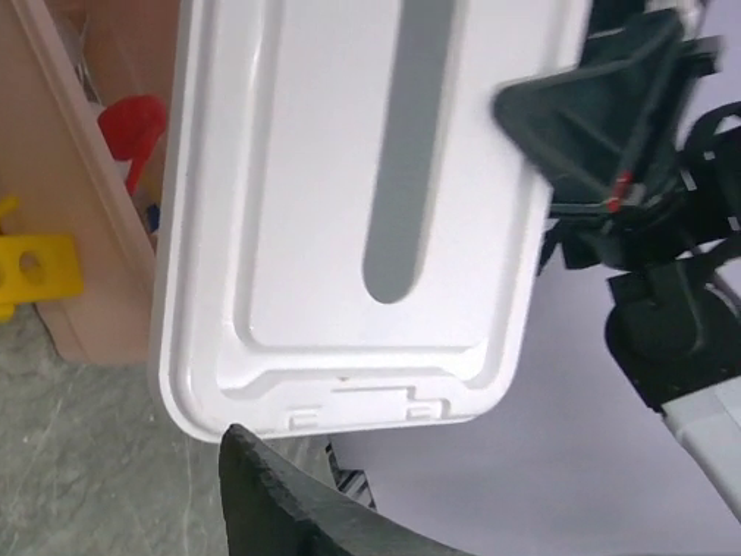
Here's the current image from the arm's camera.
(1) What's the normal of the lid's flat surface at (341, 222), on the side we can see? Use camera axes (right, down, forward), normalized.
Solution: (0.72, 0.13, -0.68)
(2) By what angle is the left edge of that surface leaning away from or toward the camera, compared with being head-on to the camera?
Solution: toward by 44 degrees
